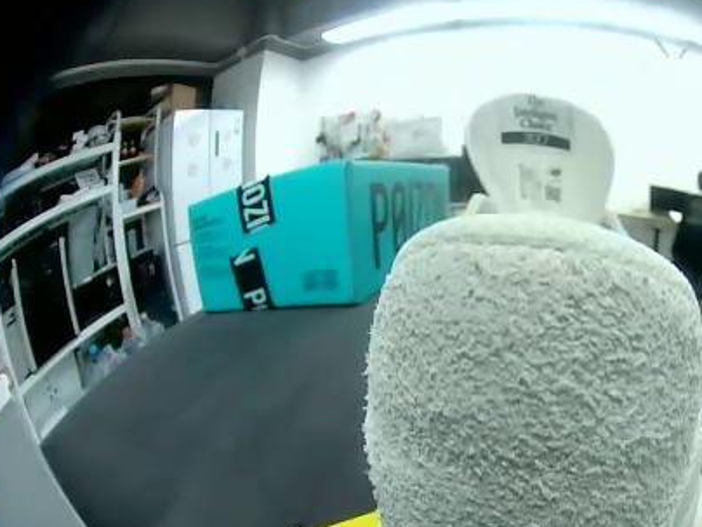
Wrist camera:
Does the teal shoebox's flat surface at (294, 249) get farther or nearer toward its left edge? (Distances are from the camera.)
farther

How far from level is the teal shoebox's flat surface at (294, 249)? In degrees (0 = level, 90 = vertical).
89°

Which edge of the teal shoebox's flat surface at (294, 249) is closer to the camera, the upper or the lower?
upper

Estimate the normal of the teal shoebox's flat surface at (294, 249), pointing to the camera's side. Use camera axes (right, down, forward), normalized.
[-0.46, 0.24, -0.86]

